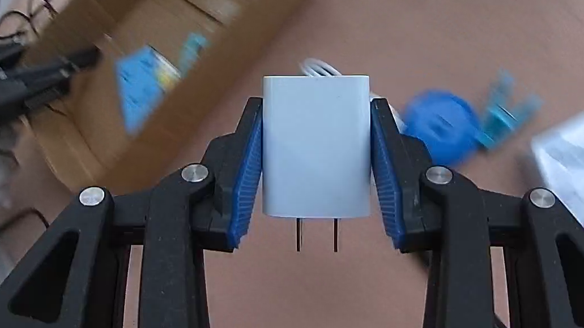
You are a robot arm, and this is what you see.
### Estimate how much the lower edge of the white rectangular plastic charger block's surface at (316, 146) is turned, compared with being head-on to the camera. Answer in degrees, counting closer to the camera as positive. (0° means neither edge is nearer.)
4

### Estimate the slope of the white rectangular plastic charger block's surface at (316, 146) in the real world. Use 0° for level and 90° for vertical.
11 degrees

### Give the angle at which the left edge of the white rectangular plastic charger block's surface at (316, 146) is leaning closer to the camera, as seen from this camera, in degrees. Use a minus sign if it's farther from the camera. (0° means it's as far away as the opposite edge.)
-5

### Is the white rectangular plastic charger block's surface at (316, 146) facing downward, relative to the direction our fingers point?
no

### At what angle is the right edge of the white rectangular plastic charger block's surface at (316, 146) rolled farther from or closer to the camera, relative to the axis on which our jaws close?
5 degrees closer to the camera

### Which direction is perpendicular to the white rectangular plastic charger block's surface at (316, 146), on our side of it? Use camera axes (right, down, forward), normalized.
x=-0.16, y=-0.03, z=-0.99

